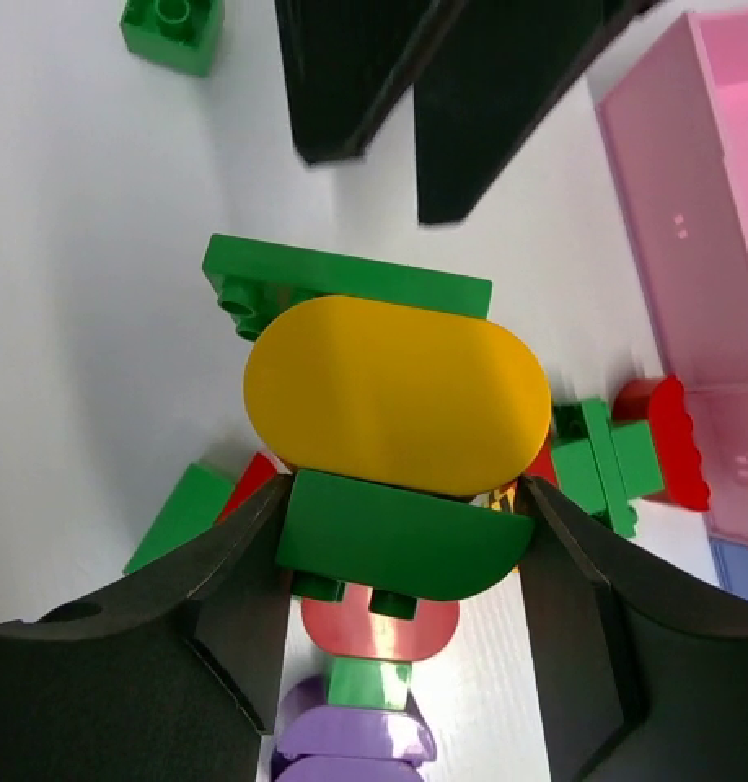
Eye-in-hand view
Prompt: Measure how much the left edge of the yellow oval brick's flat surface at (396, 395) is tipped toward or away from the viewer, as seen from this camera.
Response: 1 degree away from the viewer.

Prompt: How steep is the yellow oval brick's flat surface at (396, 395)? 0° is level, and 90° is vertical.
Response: 14 degrees.

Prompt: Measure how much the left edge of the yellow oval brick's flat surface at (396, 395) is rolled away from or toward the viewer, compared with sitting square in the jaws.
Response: 1 degree toward the viewer.

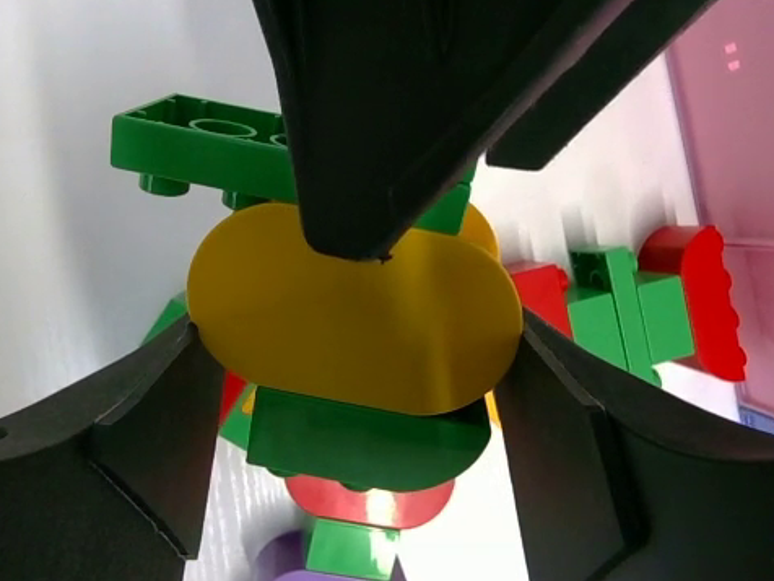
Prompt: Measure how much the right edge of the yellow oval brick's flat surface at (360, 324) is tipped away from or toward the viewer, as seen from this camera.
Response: 3 degrees toward the viewer.

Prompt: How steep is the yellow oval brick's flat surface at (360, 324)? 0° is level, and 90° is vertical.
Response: 20 degrees.

